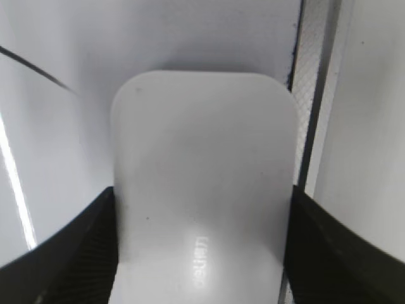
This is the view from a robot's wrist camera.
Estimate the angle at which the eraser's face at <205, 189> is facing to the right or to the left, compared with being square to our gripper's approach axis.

1 deg to the left

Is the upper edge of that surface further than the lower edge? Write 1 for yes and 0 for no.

0

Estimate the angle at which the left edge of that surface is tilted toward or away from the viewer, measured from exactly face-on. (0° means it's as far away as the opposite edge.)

1 deg toward the viewer

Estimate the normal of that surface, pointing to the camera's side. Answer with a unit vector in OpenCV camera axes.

(0.00, 0.24, -0.97)

